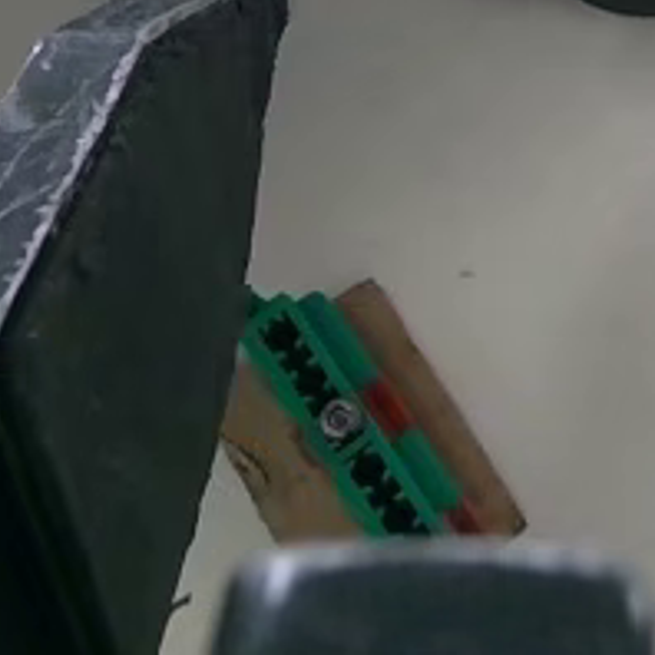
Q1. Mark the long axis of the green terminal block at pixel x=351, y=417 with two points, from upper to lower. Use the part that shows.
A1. x=265, y=284 and x=442, y=556

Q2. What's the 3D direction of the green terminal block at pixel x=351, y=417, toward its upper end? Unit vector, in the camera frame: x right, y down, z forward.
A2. (-0.56, -0.80, 0.24)

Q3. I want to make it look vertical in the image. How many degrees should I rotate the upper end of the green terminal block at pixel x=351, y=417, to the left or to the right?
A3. turn it right by 33 degrees

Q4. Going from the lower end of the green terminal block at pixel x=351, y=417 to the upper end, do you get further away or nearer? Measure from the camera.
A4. further away

